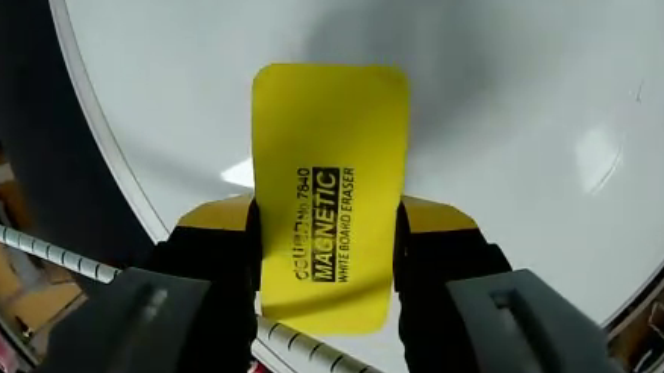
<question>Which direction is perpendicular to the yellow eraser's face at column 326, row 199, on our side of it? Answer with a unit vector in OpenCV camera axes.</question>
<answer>x=0.00, y=0.35, z=-0.94</answer>
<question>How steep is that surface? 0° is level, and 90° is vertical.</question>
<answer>2°.</answer>
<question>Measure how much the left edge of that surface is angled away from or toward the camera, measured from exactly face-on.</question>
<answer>Away by 1°.</answer>
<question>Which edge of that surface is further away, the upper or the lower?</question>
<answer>Lower.</answer>
